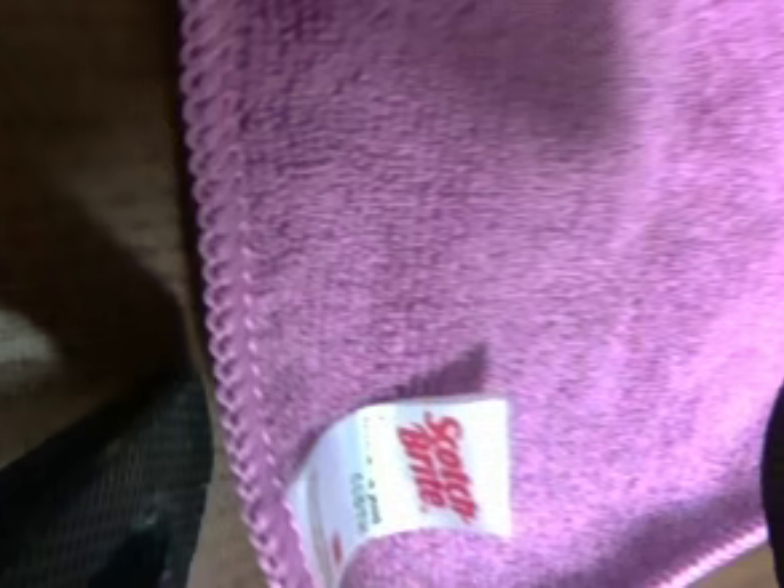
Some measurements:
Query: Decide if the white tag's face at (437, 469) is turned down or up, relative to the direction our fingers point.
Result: up
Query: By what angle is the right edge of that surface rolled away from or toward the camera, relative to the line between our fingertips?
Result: 32 deg away
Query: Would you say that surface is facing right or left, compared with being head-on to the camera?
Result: right
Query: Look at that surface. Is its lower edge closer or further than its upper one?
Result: further
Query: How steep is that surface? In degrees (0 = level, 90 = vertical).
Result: 10 deg
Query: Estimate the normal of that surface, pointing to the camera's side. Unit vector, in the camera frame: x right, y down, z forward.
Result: (0.45, 0.34, -0.82)
